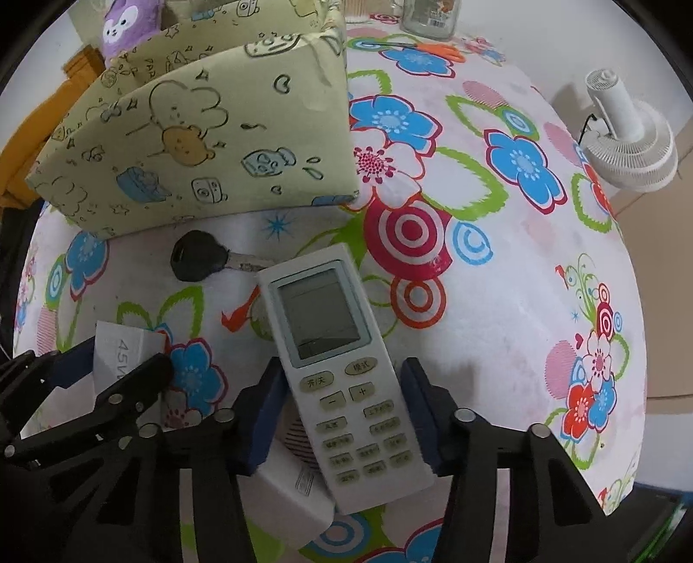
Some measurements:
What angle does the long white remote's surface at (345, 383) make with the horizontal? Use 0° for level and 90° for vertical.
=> 1°.
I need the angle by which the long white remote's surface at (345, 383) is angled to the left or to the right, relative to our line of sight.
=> Left by 1°.
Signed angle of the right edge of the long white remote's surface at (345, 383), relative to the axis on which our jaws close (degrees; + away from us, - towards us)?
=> -1
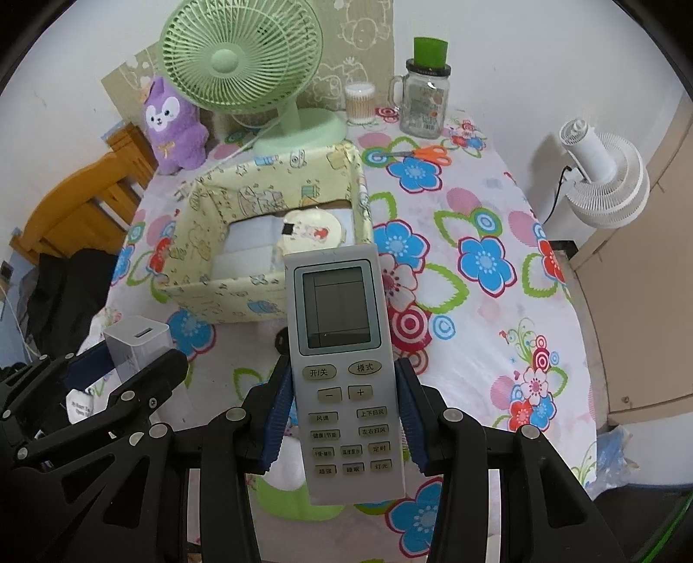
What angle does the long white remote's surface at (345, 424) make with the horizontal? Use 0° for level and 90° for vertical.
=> 15°.
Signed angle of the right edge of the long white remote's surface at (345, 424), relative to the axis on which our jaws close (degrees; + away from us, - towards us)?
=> -4
